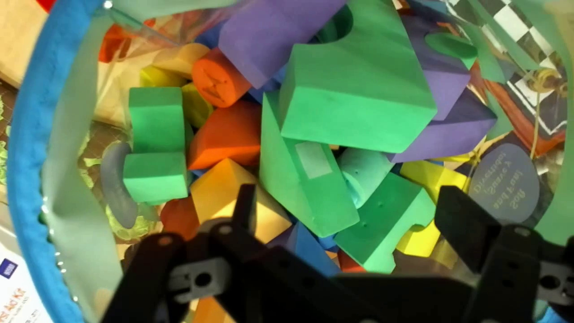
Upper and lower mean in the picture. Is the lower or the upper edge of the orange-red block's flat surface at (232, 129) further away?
upper
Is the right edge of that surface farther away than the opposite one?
yep
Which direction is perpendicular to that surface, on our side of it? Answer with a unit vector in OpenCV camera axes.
[0.38, -0.39, -0.84]
